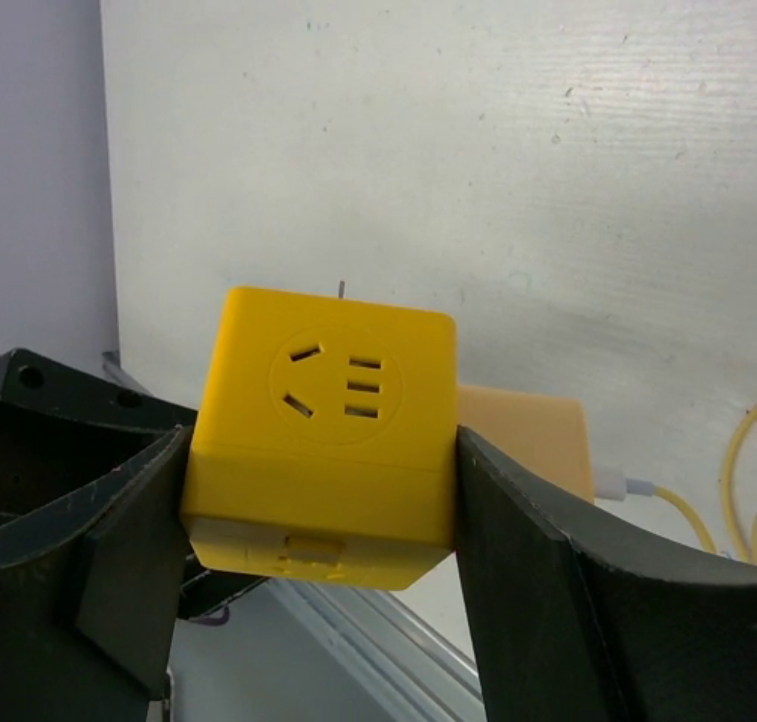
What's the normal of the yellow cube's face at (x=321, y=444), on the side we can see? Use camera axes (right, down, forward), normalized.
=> (0.16, -0.44, -0.88)
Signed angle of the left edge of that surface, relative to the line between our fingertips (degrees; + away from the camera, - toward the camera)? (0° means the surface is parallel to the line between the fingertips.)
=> -5
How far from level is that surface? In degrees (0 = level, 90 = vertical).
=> 66 degrees
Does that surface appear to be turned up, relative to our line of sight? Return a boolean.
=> True
